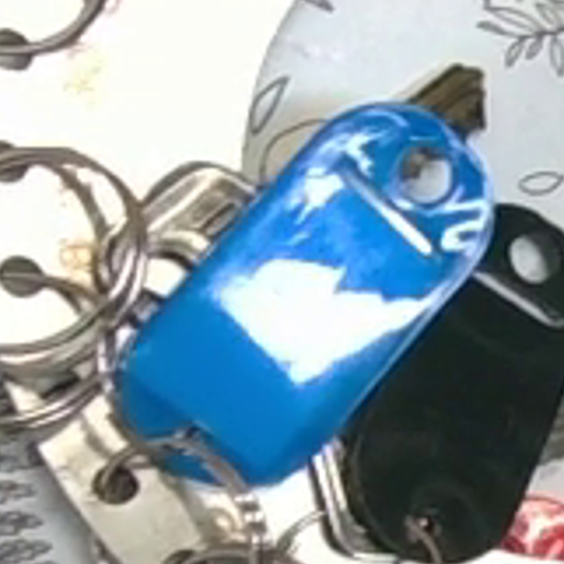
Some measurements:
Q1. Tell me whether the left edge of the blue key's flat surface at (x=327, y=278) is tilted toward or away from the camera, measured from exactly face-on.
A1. toward the camera

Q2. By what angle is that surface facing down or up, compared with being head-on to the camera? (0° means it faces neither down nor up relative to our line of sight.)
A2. 5° up

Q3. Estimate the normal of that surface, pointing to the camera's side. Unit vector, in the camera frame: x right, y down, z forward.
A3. x=0.20, y=-0.08, z=-0.98

